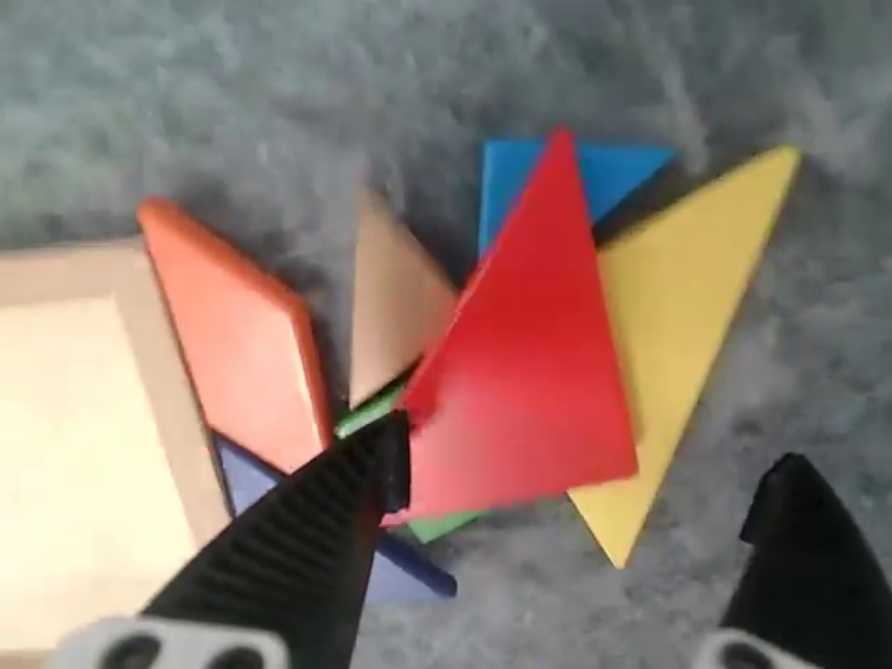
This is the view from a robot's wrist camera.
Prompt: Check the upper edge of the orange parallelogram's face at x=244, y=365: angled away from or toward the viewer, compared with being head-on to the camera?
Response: toward the viewer

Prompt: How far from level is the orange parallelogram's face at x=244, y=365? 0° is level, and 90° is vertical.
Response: 3°

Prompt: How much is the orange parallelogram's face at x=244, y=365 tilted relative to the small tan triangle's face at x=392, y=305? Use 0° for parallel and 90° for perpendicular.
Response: 8°

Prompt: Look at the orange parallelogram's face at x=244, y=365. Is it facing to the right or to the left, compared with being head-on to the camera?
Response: to the left

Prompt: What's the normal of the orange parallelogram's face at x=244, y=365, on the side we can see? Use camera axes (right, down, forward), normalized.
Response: [-0.11, 0.43, -0.89]

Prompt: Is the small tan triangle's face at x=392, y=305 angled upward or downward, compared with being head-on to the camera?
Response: downward

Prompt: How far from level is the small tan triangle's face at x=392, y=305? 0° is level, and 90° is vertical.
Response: 8°

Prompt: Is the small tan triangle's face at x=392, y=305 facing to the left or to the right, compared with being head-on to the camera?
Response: to the left

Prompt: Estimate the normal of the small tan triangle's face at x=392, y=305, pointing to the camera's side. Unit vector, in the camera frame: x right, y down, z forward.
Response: [-0.22, 0.34, -0.91]

